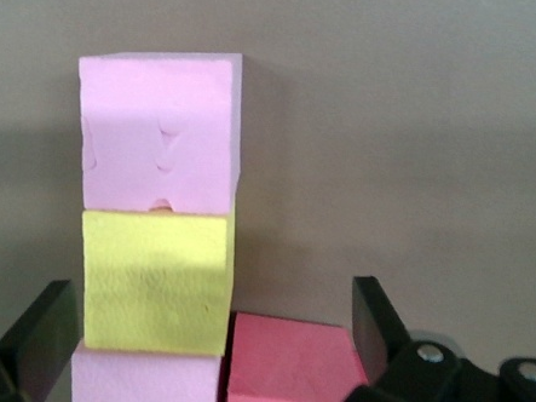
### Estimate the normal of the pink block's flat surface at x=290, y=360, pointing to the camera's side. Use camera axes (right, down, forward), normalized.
x=0.10, y=-0.93, z=-0.36

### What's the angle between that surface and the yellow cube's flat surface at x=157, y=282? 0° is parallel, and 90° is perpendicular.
88 degrees

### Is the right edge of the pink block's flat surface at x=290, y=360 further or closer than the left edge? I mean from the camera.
further

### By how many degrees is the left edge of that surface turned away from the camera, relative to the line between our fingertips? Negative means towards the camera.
-6

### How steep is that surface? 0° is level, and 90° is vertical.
89 degrees

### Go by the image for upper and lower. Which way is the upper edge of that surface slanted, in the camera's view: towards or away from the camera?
away

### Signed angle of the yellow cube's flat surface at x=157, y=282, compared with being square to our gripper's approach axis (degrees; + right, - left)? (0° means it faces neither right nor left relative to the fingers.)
-2

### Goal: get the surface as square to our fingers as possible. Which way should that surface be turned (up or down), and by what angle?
turn it up by 2 degrees

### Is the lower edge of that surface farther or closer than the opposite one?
farther

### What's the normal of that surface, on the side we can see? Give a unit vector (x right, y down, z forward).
x=0.02, y=0.33, z=-0.94

